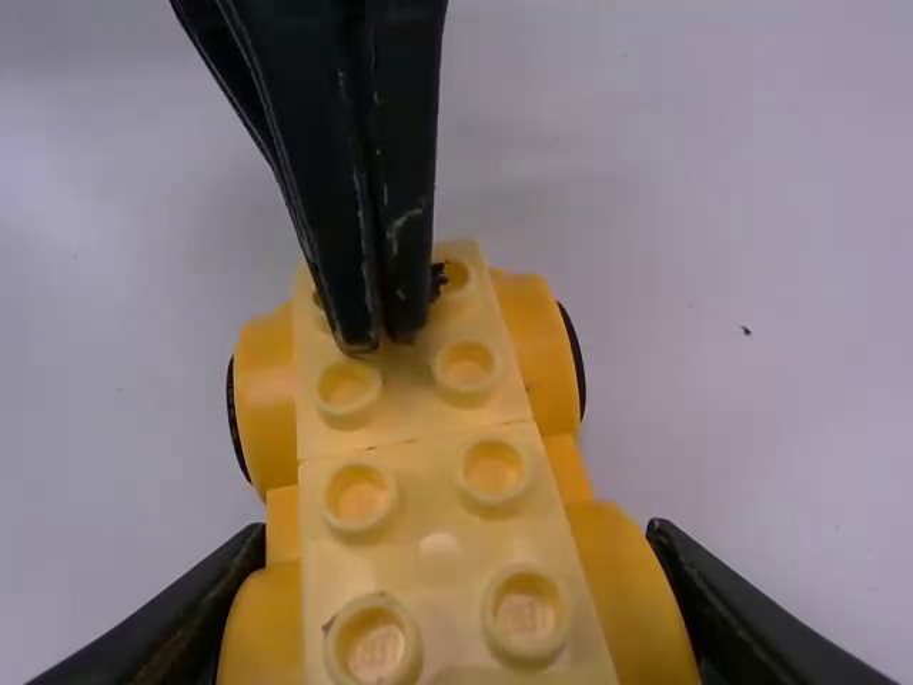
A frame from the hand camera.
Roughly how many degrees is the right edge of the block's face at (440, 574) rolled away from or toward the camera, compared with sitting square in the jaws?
0 deg.
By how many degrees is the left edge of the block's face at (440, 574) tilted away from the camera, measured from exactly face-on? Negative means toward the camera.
3
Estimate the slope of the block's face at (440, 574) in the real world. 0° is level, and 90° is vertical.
2 deg.
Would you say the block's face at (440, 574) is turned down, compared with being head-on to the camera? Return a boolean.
False
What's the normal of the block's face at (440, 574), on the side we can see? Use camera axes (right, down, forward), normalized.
[-0.02, -0.58, -0.81]
